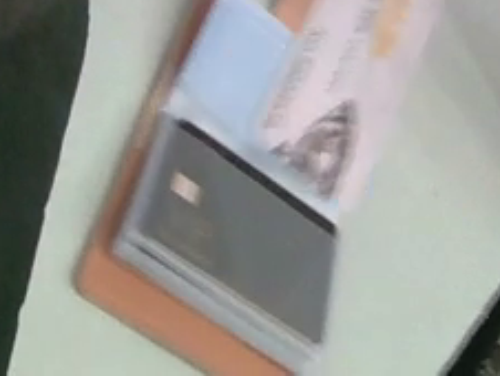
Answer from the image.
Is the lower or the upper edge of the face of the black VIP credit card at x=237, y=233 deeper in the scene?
The upper edge.
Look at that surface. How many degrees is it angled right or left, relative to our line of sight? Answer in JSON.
{"direction": "right", "degrees": 42}
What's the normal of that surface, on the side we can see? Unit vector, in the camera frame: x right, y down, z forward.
x=0.64, y=-0.36, z=-0.69
